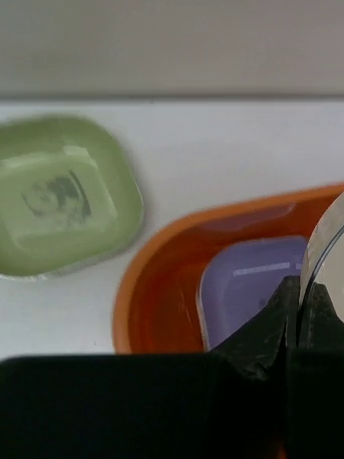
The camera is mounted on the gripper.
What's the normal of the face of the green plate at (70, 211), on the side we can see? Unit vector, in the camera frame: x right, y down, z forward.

[0.12, -0.22, -0.97]

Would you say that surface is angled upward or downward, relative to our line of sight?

upward

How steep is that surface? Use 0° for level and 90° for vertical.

2 deg

